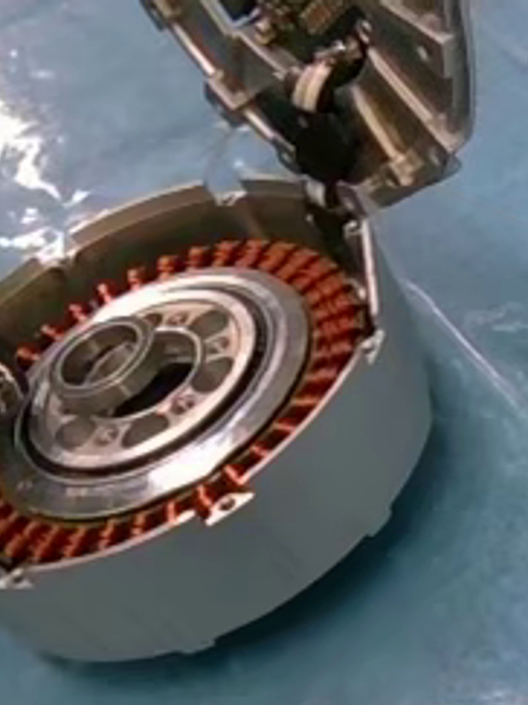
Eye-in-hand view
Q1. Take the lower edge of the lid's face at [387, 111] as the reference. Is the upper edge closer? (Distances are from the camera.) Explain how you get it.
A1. Normal (right, down, forward): x=-0.83, y=0.40, z=-0.39
Result: yes

